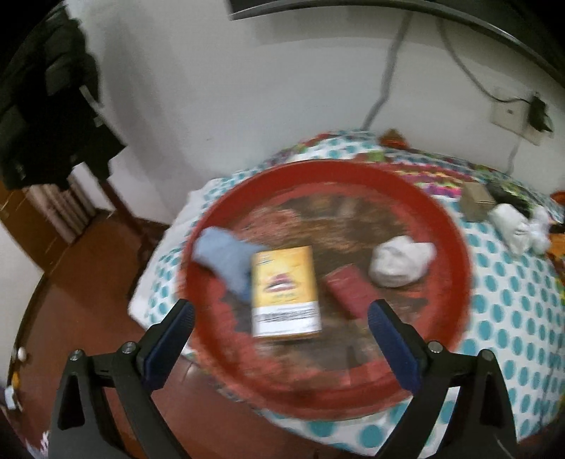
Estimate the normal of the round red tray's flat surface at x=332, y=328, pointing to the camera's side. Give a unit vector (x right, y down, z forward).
x=-0.15, y=-0.68, z=-0.72
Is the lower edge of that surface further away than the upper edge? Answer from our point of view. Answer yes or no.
No
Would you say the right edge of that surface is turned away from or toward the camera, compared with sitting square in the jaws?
Toward the camera
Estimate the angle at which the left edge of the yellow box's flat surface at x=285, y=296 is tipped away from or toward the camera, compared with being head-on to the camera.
8 degrees away from the camera
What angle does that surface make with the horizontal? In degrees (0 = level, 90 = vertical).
4 degrees
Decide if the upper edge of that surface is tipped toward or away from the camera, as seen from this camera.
Away from the camera
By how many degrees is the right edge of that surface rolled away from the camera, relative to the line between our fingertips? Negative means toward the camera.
-9
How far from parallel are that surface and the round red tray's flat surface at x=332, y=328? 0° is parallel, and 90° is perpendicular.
4 degrees
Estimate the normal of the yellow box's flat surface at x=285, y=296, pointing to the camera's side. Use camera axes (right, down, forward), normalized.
x=-0.14, y=-0.62, z=-0.77
